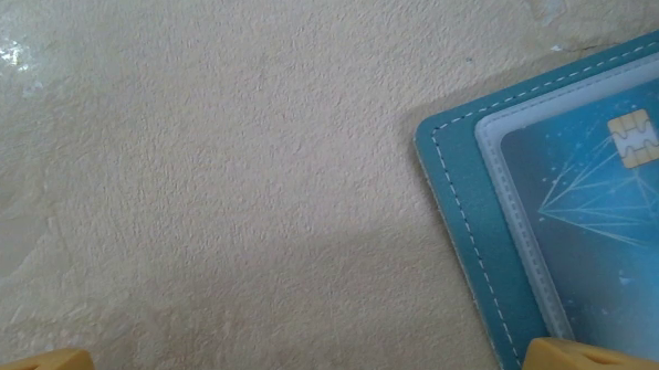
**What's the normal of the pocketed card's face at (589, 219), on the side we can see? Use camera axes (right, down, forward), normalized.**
(0.00, -0.11, -0.99)

